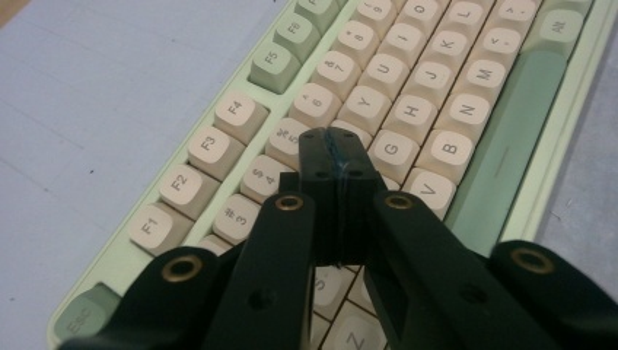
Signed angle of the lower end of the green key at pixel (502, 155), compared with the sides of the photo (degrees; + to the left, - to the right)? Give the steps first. Ends: lower (463, 246); upper (546, 50)
Result: 23
